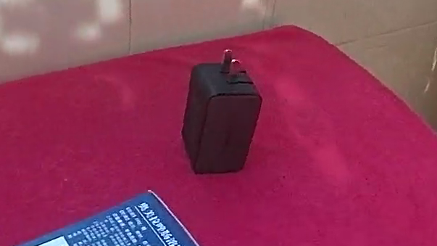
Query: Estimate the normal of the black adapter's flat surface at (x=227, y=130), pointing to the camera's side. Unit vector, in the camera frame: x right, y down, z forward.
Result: (0.32, 0.59, -0.74)
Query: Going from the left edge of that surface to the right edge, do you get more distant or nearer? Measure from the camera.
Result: More distant.
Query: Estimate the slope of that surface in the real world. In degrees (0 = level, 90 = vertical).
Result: 89°.
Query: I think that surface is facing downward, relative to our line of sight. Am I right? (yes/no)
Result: Yes.
